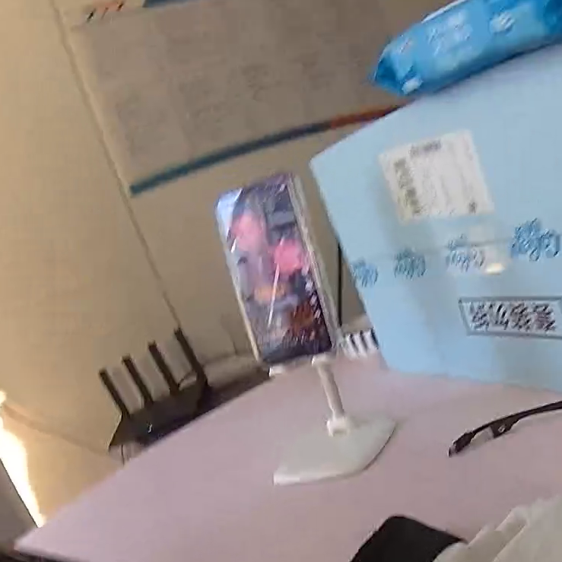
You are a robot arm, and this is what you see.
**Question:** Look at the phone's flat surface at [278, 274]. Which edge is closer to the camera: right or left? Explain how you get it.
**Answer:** Normal (right, down, forward): [-0.47, 0.08, -0.88]
Result: Right

